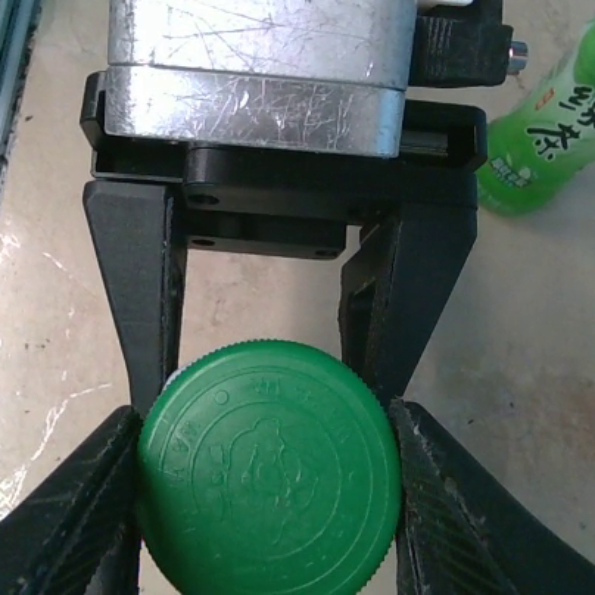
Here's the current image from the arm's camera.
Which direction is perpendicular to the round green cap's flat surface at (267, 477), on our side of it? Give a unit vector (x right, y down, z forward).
(0.05, -0.18, -0.98)
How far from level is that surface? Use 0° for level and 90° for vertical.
11°.
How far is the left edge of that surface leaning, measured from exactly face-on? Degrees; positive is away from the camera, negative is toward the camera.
0
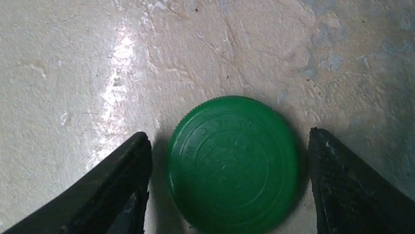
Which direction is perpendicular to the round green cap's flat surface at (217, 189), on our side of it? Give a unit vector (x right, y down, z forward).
(-0.13, 0.06, -0.99)
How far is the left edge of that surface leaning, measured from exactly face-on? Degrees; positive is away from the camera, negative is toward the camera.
6
